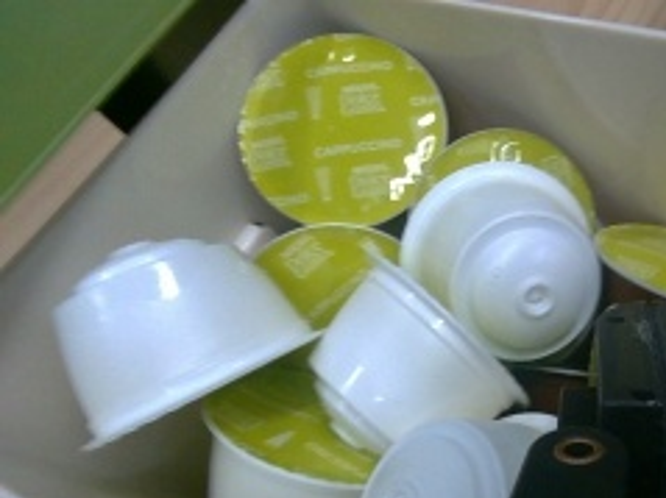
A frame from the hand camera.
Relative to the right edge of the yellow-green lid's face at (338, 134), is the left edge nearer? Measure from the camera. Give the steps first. Normal (right, down, forward): [-0.33, -0.19, -0.92]
Result: No
